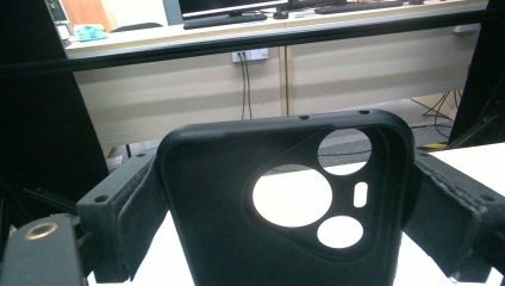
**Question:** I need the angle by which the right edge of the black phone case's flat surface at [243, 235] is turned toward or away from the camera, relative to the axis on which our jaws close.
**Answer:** 1 degree toward the camera

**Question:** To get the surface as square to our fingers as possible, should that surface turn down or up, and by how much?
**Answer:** 0 degrees

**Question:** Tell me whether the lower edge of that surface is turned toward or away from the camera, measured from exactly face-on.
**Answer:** away from the camera

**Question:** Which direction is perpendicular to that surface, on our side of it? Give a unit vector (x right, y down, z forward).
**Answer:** (-0.01, 0.30, -0.96)

